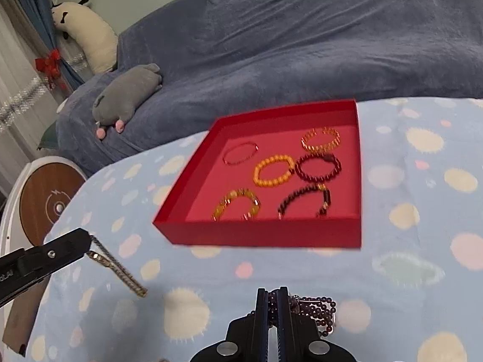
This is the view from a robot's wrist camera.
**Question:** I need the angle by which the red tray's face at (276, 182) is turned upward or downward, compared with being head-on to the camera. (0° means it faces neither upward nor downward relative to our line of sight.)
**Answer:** 49 degrees up

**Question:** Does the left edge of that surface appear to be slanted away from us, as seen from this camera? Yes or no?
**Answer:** Yes

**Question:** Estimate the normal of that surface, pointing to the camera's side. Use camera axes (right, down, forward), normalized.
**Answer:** x=-0.36, y=-0.73, z=-0.58

